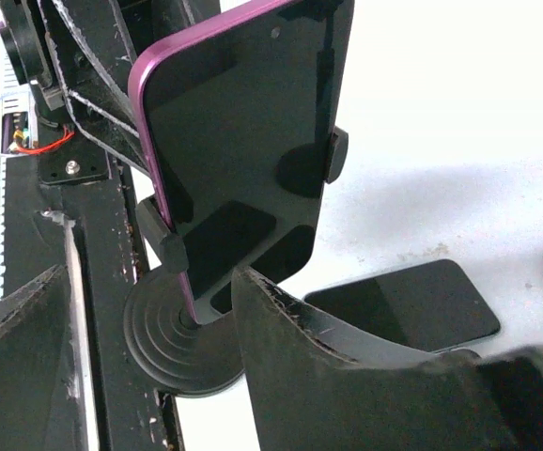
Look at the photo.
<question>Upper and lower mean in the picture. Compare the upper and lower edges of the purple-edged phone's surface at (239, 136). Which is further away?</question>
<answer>Lower</answer>
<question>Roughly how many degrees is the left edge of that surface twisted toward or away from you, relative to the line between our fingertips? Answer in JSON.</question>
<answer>{"direction": "toward", "degrees": 25}</answer>
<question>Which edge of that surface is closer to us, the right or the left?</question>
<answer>Left</answer>
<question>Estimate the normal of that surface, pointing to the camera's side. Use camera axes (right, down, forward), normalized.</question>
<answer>(0.61, 0.58, -0.54)</answer>
